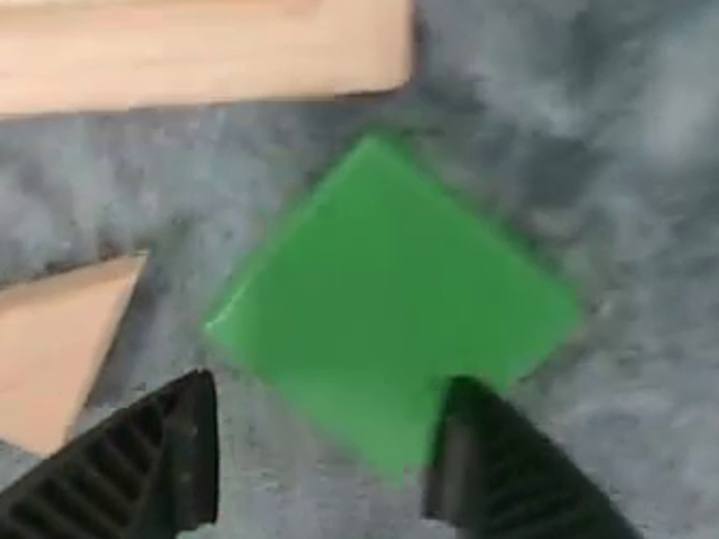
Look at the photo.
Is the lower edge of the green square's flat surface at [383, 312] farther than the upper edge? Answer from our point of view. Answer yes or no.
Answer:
Yes.
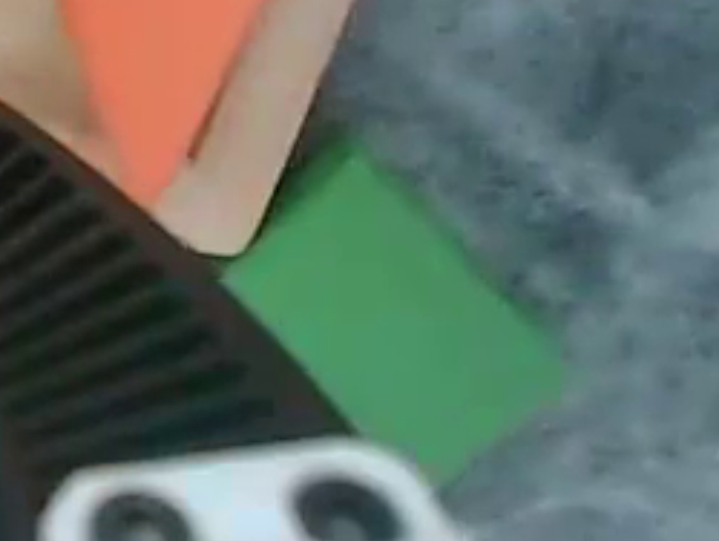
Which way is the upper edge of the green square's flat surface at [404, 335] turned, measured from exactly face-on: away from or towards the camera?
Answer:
Towards.
